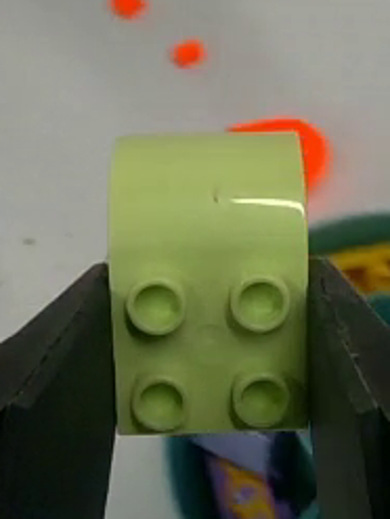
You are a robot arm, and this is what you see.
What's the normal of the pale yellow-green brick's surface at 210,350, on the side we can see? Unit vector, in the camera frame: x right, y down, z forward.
[-0.03, 0.14, -0.99]
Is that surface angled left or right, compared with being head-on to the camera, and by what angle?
1° left
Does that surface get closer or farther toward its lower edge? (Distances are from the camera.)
Farther
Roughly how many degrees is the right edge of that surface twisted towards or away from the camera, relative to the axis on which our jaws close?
2° away
